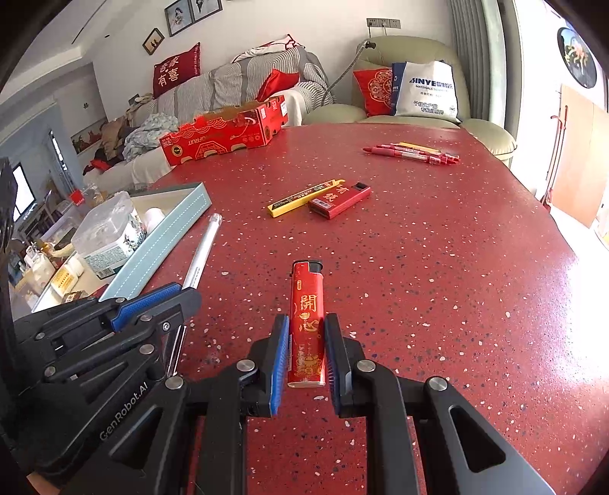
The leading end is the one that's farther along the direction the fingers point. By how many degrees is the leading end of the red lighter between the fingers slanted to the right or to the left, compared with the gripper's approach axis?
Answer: 2° to the right
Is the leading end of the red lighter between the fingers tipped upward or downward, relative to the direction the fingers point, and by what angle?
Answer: 35° upward
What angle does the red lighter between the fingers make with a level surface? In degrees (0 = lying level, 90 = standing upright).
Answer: 4°
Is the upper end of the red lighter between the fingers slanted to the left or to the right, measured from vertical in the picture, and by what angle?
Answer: 1° to the right
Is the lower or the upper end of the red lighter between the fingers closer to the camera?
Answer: the lower end
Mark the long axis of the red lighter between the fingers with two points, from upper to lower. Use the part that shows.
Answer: [309, 260] and [306, 387]
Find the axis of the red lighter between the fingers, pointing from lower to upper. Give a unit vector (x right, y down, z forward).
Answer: x=0.03, y=-0.73, z=0.69
